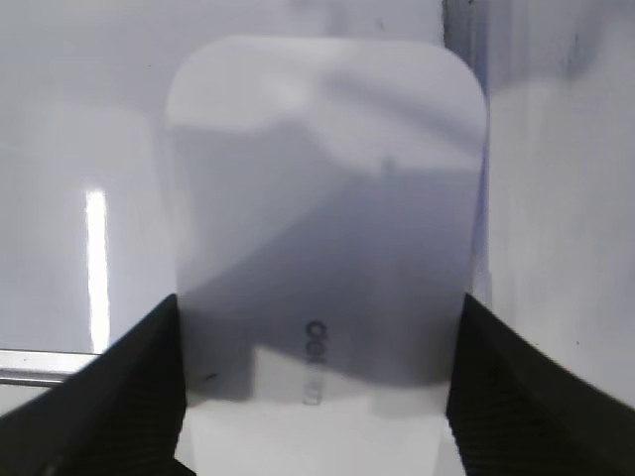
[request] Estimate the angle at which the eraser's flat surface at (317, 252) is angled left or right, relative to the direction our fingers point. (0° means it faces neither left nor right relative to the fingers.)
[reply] 2° left.
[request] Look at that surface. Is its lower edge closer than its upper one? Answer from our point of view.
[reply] No.
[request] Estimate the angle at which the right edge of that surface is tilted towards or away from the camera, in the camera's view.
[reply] 1° towards.
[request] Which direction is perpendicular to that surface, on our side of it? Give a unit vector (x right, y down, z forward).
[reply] (-0.01, 0.34, -0.94)
